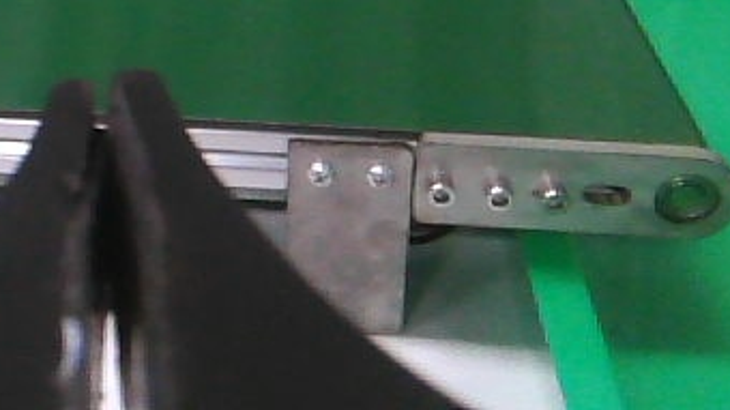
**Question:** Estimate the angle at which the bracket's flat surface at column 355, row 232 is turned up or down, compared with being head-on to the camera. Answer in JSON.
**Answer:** {"direction": "down", "degrees": 44}

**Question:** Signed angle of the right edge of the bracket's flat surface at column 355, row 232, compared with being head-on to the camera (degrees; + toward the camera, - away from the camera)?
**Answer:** -6

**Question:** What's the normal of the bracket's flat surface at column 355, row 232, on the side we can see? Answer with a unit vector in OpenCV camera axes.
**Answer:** (0.08, 0.68, -0.73)

